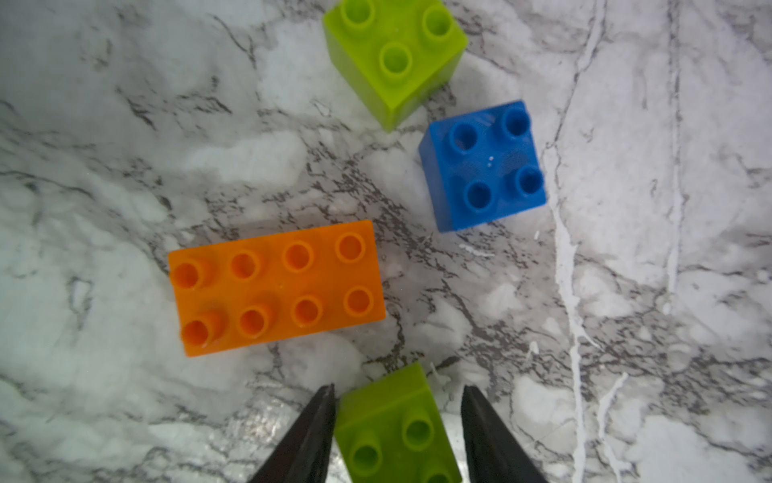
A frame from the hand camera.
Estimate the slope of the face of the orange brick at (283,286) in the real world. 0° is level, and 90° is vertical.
2°

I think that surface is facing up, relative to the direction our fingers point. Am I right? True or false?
true

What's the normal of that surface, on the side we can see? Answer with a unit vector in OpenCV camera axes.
[0.04, 0.01, -1.00]

